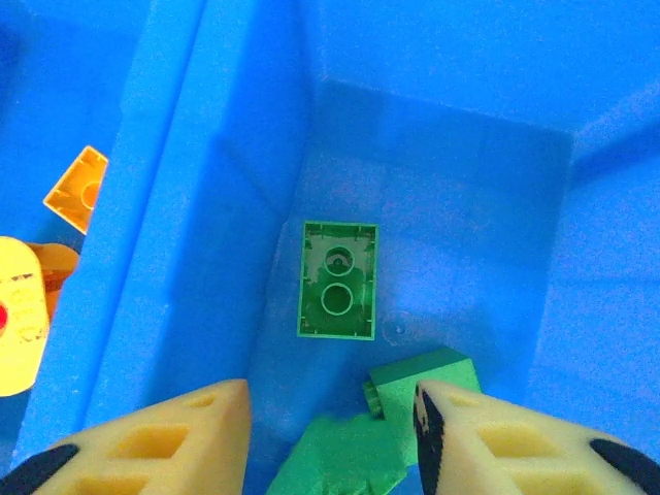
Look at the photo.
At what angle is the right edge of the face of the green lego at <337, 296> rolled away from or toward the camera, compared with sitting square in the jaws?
0°.
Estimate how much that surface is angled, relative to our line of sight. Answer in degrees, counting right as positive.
1
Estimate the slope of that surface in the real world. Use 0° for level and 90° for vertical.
4°.
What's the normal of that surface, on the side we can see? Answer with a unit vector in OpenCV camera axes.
x=0.00, y=-0.15, z=-0.99
